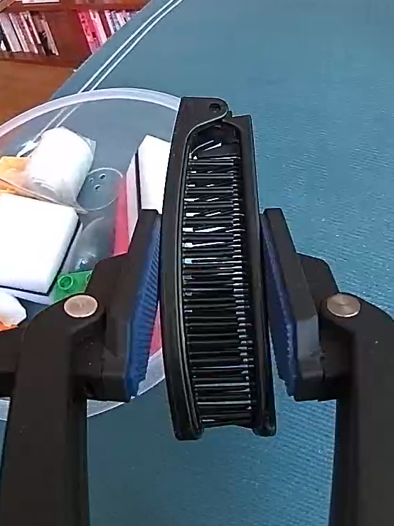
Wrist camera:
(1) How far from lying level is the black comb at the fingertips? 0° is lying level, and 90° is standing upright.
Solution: 10°
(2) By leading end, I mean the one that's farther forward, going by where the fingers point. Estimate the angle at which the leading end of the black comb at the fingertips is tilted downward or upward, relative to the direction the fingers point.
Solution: upward by 35°
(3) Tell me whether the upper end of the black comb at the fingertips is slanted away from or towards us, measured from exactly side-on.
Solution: away from us
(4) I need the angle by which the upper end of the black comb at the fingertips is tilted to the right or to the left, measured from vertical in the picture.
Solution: to the left by 2°
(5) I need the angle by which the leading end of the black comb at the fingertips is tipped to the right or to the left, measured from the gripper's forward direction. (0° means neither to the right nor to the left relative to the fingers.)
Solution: to the left by 2°
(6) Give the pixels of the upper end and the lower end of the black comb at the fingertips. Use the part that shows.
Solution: x=208, y=97 and x=220, y=438
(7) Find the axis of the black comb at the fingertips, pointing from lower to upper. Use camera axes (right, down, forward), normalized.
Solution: x=-0.01, y=-0.94, z=0.35
